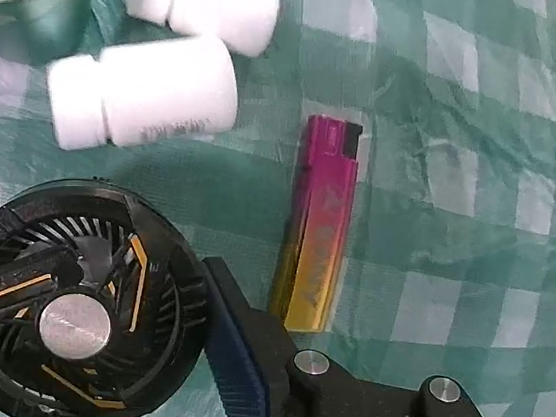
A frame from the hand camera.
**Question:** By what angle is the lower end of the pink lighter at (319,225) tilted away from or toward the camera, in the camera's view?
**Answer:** Away from the camera by 1 degree

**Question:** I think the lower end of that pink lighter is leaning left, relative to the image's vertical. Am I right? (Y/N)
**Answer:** Y

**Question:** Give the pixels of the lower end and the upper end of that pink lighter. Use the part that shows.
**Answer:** (294,331) and (335,116)

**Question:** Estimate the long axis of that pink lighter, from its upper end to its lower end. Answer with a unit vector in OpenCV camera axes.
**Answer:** (-0.18, 0.98, 0.00)

